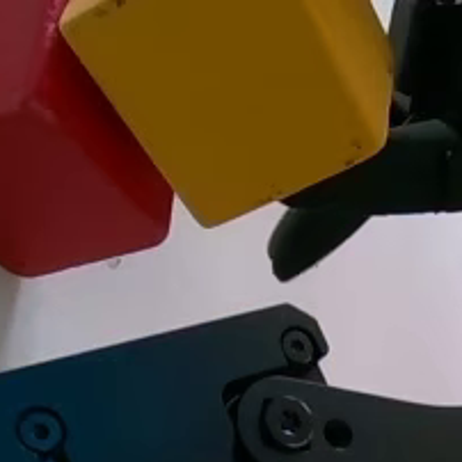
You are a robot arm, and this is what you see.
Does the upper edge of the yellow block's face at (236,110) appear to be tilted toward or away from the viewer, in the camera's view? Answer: toward the viewer
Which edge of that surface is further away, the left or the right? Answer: the left edge
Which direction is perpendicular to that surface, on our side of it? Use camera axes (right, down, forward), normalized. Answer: x=-0.14, y=0.56, z=-0.82
